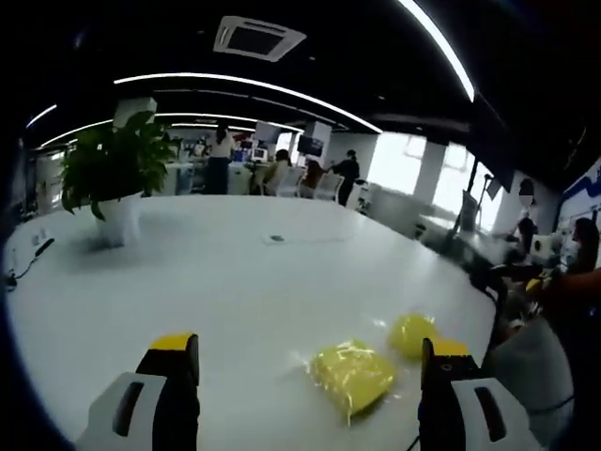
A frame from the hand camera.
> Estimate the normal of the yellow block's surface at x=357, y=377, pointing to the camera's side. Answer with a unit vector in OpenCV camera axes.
x=0.22, y=-0.91, z=-0.35
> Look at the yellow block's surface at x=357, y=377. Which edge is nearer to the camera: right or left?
left
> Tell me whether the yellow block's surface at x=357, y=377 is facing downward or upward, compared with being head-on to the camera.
up
